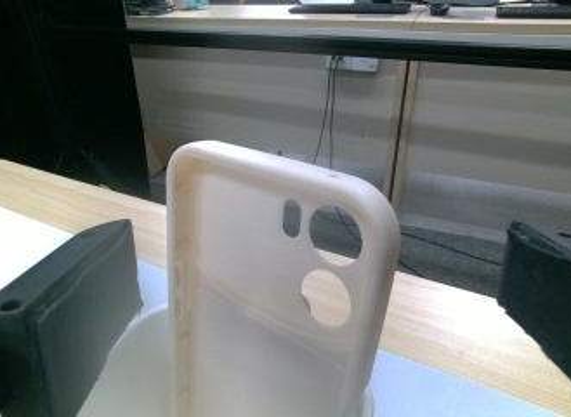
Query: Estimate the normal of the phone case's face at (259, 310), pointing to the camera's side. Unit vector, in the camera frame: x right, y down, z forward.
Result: [-0.52, 0.25, -0.82]
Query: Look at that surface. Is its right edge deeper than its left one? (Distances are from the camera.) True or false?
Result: false
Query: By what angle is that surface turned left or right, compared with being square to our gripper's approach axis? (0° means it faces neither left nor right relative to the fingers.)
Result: 32° left
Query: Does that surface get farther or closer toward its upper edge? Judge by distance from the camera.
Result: closer
